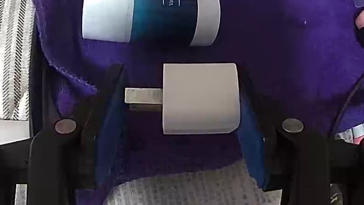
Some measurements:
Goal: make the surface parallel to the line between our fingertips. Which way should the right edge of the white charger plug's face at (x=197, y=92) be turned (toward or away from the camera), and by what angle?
Turn it toward the camera by 1°.
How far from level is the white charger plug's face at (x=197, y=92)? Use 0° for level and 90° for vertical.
12°.
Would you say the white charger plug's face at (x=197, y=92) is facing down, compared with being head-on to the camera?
No.
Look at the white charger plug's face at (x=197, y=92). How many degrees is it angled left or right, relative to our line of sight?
Right by 6°.
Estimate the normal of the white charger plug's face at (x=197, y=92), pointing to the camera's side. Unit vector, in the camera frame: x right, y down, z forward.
(0.05, -0.21, -0.98)
